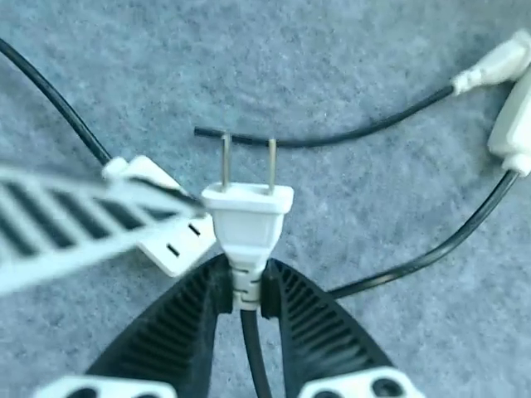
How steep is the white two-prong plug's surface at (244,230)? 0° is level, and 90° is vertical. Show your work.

Normal (right, down, forward): [-0.11, 0.58, -0.81]
Up: [0.04, -0.12, -0.99]
Result: 43 degrees

